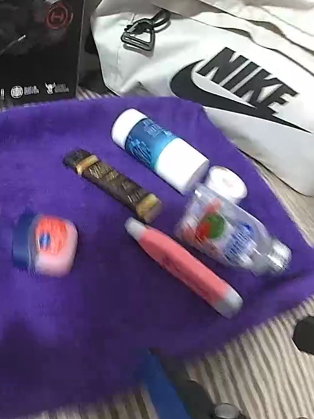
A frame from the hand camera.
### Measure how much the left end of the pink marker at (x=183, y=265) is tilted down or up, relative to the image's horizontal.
Up by 38°.

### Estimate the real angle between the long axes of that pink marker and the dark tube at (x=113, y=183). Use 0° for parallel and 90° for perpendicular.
4°.

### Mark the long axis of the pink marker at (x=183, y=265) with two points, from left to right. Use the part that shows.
(x=126, y=222) and (x=238, y=311)

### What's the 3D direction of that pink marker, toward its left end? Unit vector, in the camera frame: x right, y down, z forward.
(-0.82, -0.55, 0.17)

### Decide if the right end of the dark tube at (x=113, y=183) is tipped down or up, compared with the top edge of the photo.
Down.

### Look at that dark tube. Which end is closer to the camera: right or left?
The right end.

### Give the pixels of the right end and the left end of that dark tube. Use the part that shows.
(x=157, y=216) and (x=67, y=152)

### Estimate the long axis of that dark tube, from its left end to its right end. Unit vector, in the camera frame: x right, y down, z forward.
(0.78, 0.59, -0.21)

